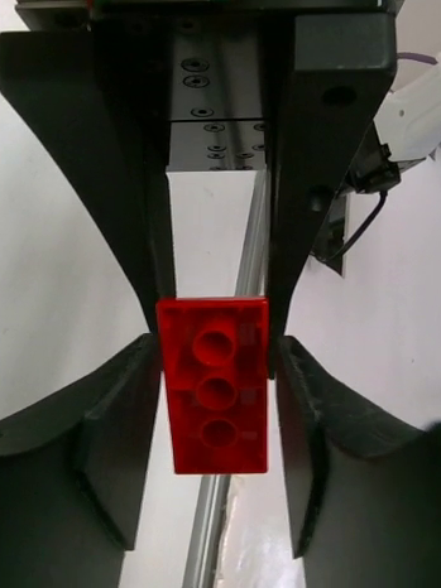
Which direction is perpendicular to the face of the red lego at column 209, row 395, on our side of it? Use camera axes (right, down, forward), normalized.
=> x=-0.01, y=0.36, z=-0.93
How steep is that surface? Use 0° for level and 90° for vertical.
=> 52°.
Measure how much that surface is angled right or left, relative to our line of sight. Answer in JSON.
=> {"direction": "left", "degrees": 2}
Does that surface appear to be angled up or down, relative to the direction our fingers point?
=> Up.
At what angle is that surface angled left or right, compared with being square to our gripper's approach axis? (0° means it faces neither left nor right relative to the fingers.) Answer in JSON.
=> {"direction": "right", "degrees": 2}
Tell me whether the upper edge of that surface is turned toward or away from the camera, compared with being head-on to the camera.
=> Toward.
